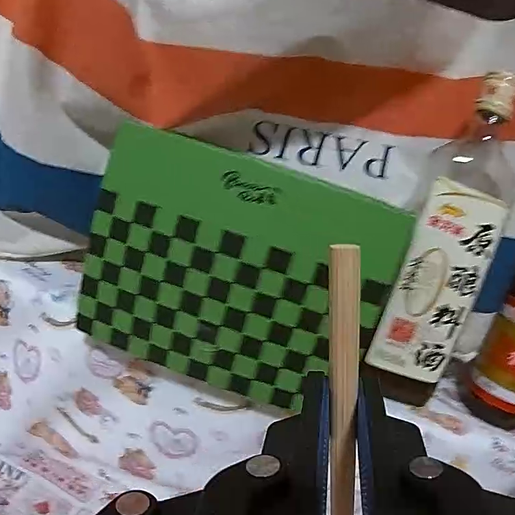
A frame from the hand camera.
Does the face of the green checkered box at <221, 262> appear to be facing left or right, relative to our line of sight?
Left.
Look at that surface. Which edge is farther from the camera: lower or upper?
Lower.
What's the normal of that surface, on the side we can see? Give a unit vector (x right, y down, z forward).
x=-0.15, y=0.20, z=-0.97
